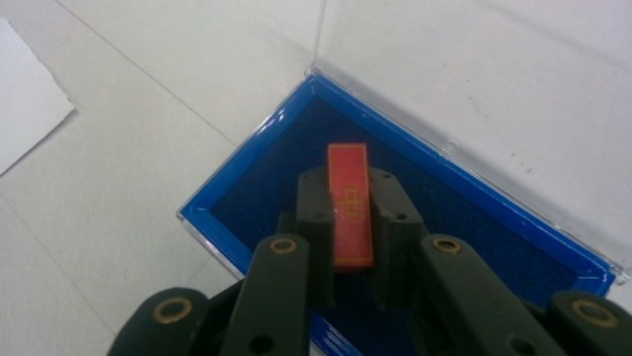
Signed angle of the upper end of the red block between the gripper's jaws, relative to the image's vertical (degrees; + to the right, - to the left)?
-4
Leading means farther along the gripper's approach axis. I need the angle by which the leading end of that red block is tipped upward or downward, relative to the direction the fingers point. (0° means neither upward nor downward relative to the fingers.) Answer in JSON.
{"direction": "up", "degrees": 52}
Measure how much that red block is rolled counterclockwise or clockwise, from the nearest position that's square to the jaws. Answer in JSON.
{"direction": "CCW", "degrees": 2}
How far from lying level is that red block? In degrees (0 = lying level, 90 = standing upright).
1°
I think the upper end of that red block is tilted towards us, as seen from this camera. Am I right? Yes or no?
no
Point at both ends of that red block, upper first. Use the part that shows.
(x=346, y=142) and (x=354, y=268)
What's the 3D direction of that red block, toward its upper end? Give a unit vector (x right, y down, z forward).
[-0.02, -0.94, 0.35]
